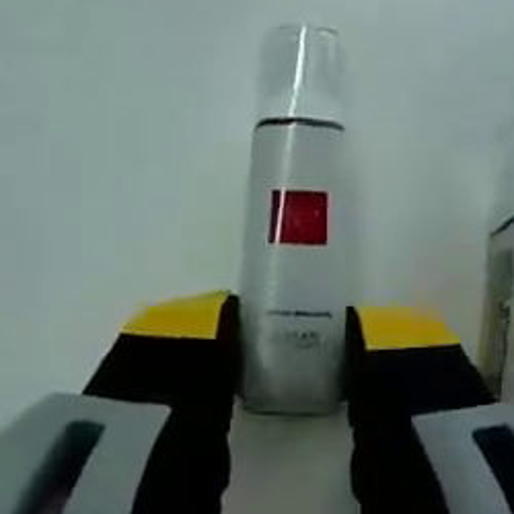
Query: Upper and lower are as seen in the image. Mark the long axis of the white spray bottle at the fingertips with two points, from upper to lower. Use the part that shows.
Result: column 297, row 25 and column 291, row 414
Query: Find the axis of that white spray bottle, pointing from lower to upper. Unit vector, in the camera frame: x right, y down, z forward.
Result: (0.05, -0.98, 0.22)
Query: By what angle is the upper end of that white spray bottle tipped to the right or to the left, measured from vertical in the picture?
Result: right by 1°
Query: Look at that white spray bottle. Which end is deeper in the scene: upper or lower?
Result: upper
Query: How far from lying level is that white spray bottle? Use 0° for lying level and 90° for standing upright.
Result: 1°
